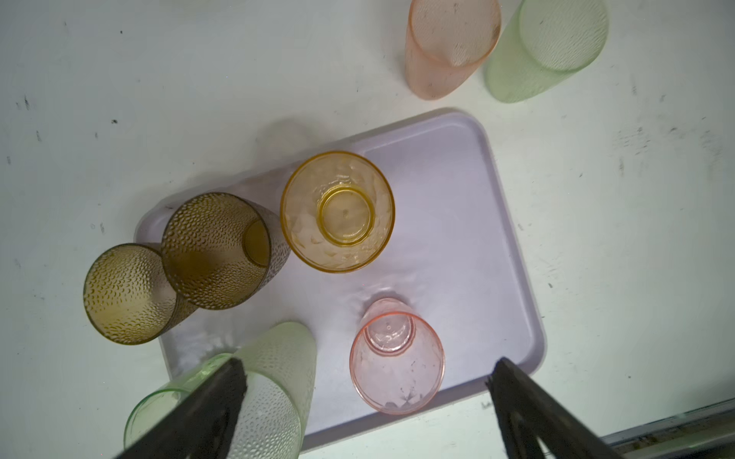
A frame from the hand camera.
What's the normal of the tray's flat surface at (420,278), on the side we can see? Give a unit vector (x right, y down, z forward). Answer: (0.01, 0.01, -1.00)
